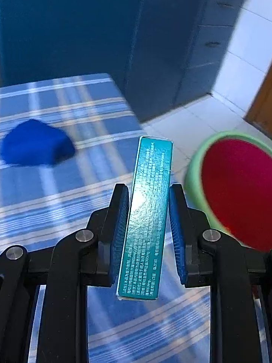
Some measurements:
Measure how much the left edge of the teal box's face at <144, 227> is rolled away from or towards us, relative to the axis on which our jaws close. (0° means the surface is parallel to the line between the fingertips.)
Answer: Towards by 4°
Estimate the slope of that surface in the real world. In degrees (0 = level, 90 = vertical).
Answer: 17°
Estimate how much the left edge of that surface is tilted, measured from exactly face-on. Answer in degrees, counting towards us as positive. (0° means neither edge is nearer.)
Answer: 4
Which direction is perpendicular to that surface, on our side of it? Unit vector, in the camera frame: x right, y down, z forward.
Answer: x=0.04, y=-0.32, z=-0.95
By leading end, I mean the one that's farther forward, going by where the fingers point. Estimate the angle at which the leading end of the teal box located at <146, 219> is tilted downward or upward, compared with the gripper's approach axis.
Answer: Up by 43°
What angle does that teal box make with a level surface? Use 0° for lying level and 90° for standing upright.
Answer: 16°
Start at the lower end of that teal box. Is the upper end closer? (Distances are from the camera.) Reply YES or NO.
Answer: NO
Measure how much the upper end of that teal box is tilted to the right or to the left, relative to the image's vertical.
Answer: Right by 7°
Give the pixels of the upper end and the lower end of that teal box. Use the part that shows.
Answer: <156, 137> and <136, 300>
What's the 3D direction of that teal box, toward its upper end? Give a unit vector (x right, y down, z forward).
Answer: x=0.14, y=-0.94, z=0.32
